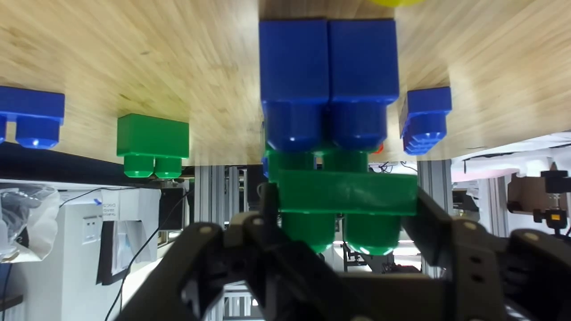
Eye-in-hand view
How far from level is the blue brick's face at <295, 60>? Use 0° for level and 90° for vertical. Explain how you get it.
Normal (right, down, forward): x=0.00, y=-0.01, z=-1.00
Up: x=0.02, y=0.99, z=-0.11
Result: 85°
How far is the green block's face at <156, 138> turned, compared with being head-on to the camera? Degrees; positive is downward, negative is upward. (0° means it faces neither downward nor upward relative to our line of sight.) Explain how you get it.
Normal (right, down, forward): x=0.75, y=-0.05, z=-0.66
Result: -6
